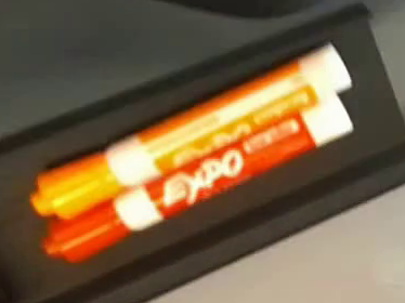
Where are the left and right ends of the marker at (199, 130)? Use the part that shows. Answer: (34, 207) and (344, 63)
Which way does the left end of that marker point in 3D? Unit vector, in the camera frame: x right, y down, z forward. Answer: (-0.88, 0.46, 0.08)
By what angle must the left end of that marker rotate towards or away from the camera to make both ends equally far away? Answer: turn it 5 degrees towards the camera
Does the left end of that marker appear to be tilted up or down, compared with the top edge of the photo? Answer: down
